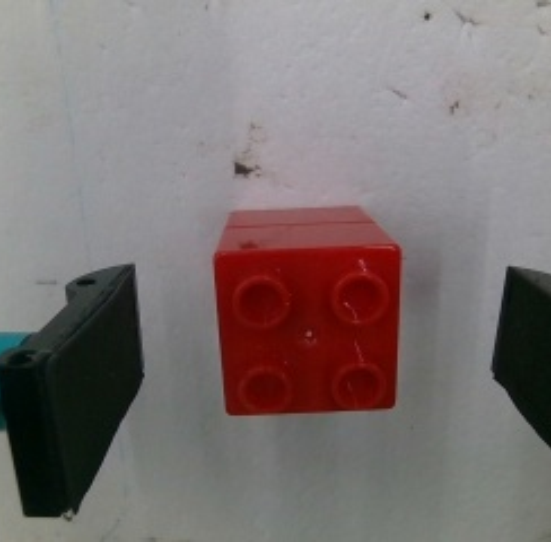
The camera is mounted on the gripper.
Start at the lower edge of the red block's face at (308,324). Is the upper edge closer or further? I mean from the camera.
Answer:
closer
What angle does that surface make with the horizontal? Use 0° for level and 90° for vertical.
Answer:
1 degree
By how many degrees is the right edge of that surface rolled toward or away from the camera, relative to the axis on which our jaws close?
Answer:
1 degree away
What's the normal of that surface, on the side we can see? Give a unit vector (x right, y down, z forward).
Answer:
[0.03, 0.28, -0.96]
